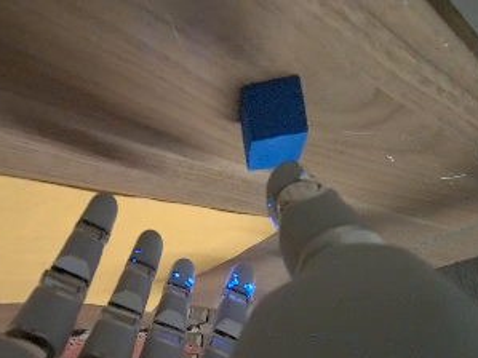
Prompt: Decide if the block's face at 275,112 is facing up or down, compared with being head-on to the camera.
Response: up

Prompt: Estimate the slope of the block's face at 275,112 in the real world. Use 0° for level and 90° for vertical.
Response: 82 deg

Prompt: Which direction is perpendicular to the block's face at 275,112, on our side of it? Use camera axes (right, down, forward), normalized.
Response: [-0.04, -0.33, -0.94]

